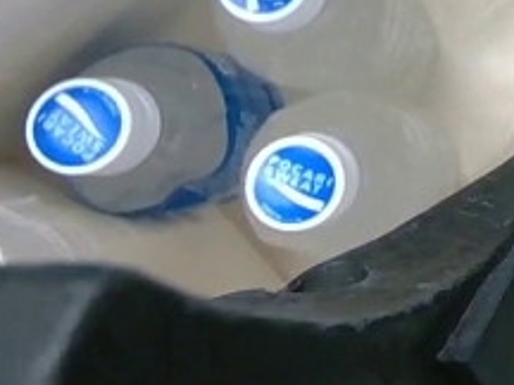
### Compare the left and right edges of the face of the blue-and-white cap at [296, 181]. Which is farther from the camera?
left

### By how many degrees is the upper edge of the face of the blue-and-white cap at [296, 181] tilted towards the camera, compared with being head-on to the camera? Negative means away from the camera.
0

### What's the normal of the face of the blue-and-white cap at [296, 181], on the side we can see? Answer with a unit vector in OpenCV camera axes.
x=-0.28, y=0.01, z=-0.96

